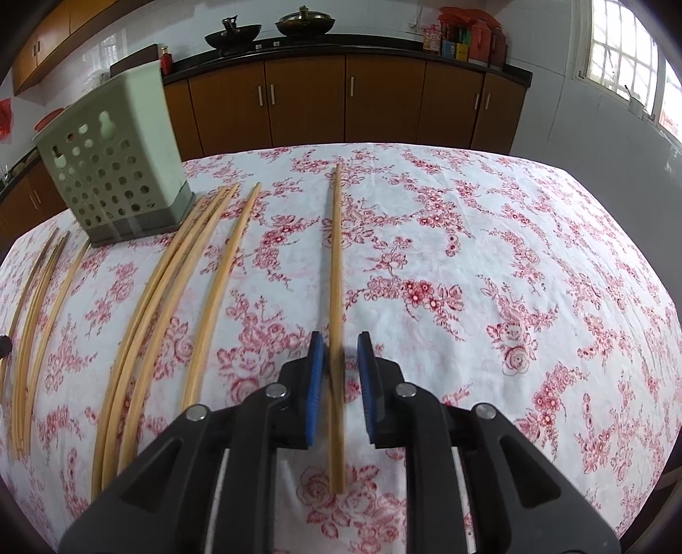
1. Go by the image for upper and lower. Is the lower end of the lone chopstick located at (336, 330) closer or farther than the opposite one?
Closer.
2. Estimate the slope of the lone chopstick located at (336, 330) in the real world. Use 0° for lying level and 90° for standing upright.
1°.
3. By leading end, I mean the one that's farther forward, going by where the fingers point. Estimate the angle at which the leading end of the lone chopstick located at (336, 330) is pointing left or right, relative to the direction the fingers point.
Left by 1°.
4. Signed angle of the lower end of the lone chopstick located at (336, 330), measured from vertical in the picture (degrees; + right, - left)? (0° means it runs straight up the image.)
0
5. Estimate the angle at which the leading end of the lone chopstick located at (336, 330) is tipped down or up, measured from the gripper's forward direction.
Up by 36°.
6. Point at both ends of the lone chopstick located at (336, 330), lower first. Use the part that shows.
(336, 494) and (336, 163)
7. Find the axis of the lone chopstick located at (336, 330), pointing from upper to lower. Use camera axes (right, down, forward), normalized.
[0.01, 0.77, -0.64]
